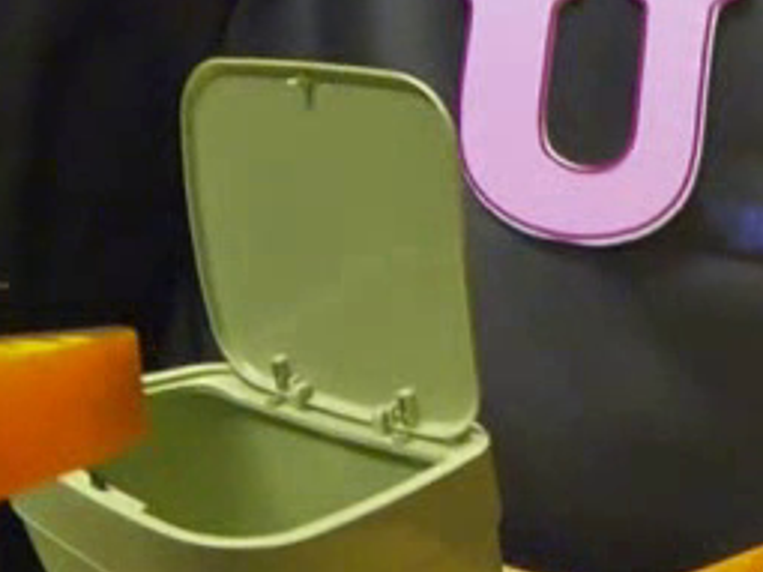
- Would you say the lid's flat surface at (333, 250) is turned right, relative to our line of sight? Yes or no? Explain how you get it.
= Normal (right, down, forward): [-0.64, 0.27, -0.72]
Result: No.
